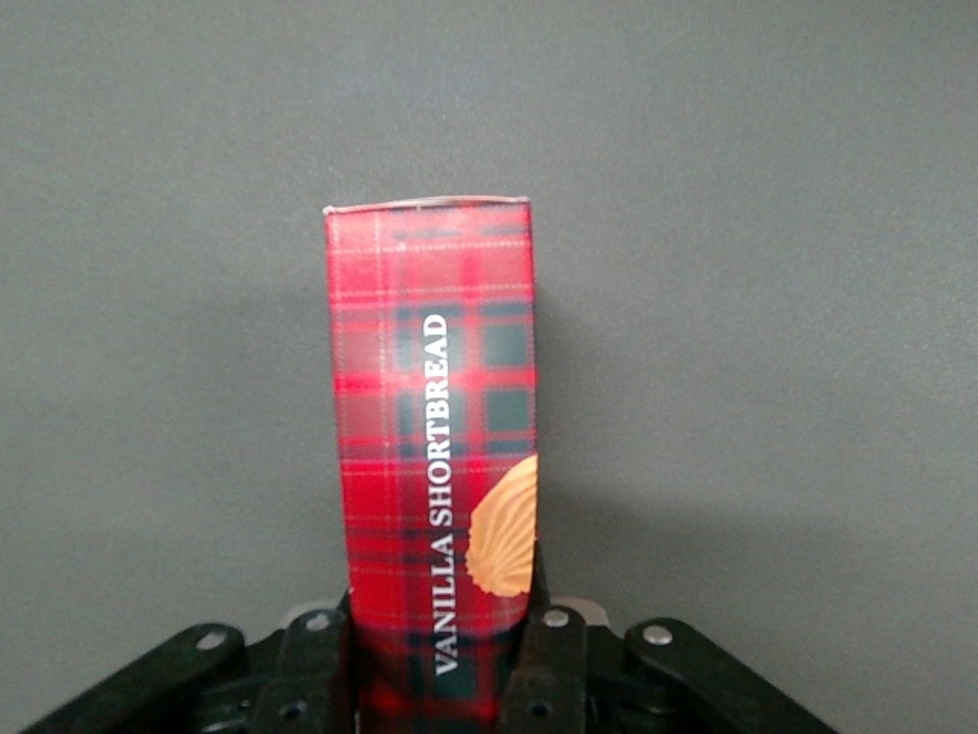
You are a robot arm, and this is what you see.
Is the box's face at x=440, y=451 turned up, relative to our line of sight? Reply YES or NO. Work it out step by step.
Normal (right, down, forward): x=-0.03, y=0.07, z=-1.00
Result: NO

